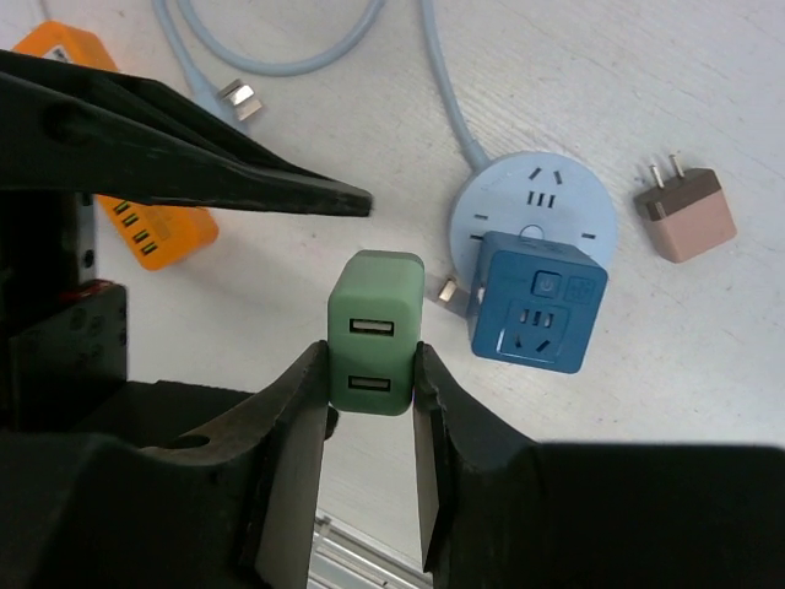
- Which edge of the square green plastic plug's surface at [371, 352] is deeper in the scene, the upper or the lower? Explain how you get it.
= Normal (right, down, forward): [-0.08, 0.32, -0.94]
Result: Lower
